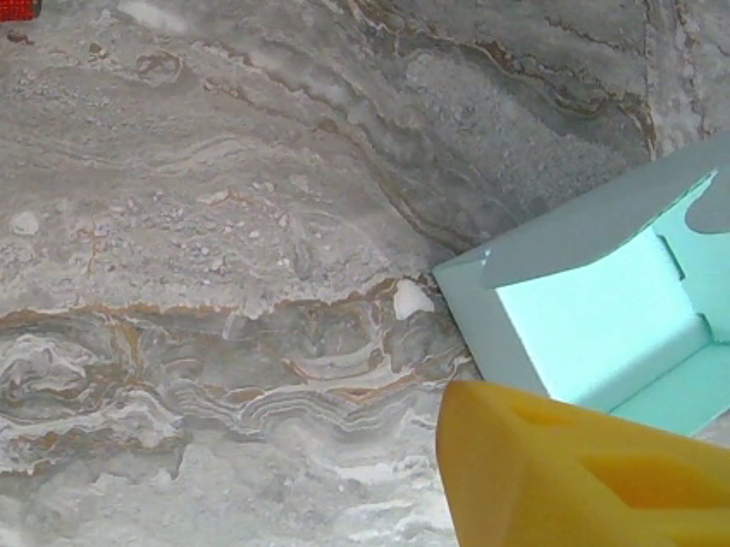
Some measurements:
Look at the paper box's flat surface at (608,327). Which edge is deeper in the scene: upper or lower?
upper
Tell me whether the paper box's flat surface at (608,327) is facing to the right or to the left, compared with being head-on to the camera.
right
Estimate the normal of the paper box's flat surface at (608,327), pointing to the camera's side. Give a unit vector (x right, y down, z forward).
[0.51, -0.13, -0.85]
